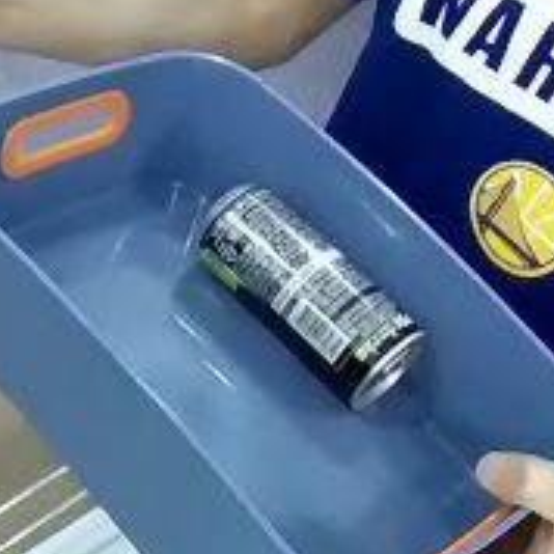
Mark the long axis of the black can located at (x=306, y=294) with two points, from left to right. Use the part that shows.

(x=212, y=207) and (x=396, y=384)

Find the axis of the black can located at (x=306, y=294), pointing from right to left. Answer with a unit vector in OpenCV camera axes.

[-0.68, -0.65, 0.33]

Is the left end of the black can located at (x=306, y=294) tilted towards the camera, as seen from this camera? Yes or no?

no

